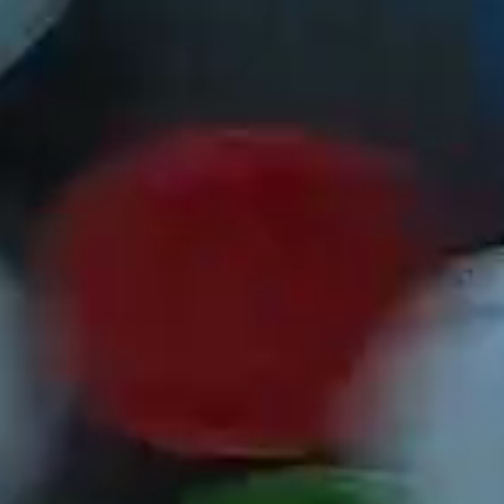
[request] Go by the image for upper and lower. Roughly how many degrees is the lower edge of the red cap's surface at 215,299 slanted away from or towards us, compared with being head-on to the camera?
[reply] Towards us by 6°
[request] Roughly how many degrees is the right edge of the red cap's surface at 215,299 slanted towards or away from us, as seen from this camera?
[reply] Towards us by 7°
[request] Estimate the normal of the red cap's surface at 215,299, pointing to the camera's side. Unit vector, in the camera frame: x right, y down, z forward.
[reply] [-0.11, -0.12, -0.99]
